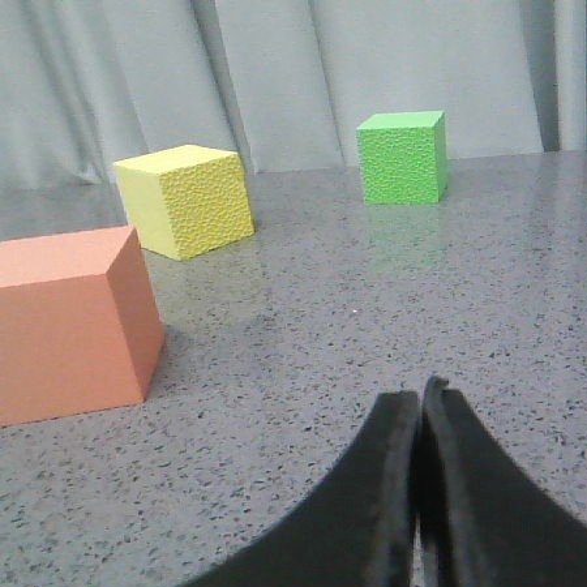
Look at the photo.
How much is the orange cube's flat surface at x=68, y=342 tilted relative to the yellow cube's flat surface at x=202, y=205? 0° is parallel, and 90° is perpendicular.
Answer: 35 deg.
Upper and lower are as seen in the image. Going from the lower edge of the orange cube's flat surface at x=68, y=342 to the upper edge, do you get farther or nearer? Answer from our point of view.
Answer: Nearer.
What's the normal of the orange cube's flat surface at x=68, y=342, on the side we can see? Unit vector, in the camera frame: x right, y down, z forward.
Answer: (0.06, 0.42, -0.91)
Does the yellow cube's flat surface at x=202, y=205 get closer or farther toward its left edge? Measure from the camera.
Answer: Closer.
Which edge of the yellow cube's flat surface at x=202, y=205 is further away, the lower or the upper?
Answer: The lower edge.
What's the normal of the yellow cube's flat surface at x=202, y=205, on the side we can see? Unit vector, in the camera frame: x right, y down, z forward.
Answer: (0.62, 0.25, -0.75)
